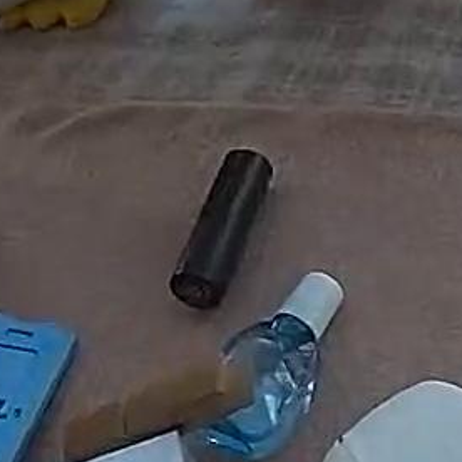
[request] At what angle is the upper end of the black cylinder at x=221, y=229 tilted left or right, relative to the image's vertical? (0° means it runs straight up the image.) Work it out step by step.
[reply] Ends: upper x=253, y=151; lower x=191, y=307
Result: right by 22°
